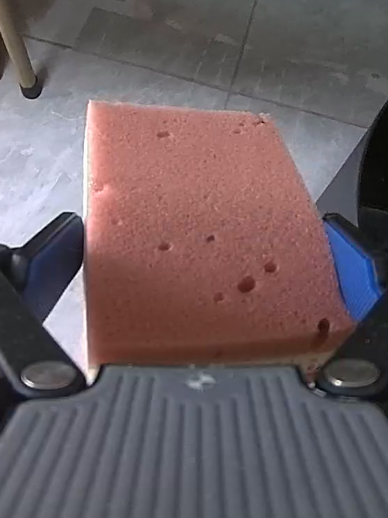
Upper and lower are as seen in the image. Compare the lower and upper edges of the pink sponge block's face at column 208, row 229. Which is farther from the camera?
upper
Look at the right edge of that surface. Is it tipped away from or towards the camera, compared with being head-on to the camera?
away
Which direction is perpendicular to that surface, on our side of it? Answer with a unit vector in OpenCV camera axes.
[0.09, -0.64, -0.76]
